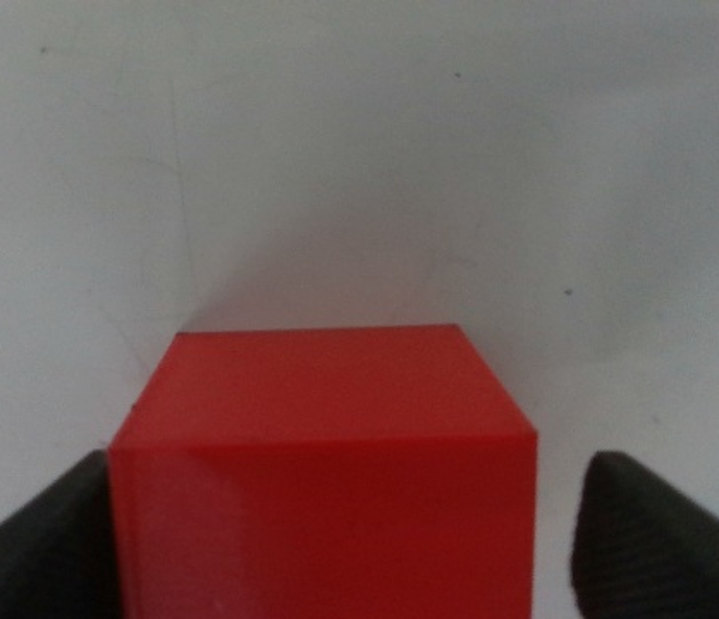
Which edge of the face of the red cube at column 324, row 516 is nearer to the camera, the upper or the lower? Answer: upper
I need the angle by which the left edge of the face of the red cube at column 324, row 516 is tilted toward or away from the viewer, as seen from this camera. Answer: 4° toward
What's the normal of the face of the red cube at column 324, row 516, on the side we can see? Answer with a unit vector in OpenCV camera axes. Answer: x=0.11, y=0.23, z=-0.97
